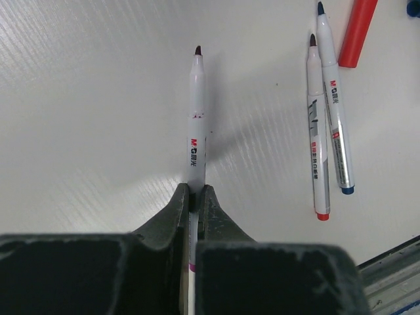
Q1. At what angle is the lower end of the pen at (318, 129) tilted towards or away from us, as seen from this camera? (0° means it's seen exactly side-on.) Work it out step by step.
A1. Ends: lower (322, 220); upper (312, 34)
Axis, upper to lower (right, down, forward): x=0.21, y=0.91, z=0.37
Result: 21 degrees away

